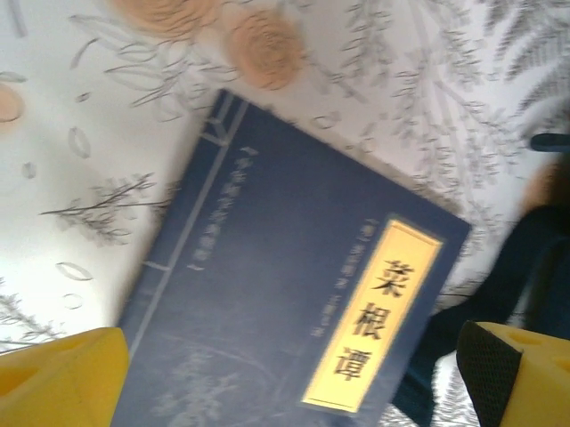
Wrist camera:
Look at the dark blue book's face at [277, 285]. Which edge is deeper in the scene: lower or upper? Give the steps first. Normal (right, down, forward): (0.30, 0.20, -0.93)
Result: Lower
